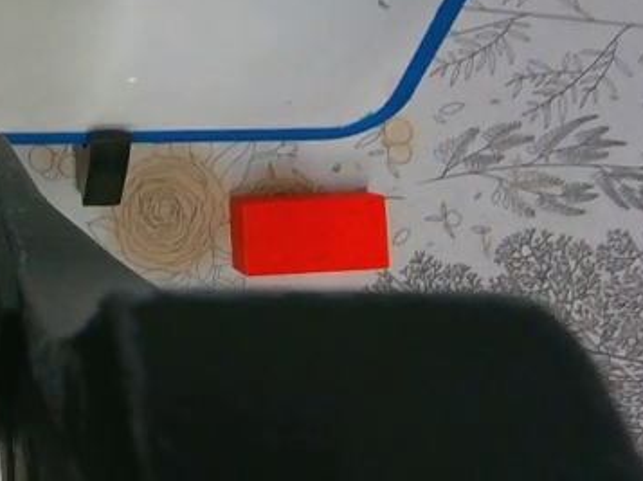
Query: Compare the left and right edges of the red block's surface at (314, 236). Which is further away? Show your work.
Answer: Normal (right, down, forward): x=0.42, y=0.12, z=-0.90
Result: Right
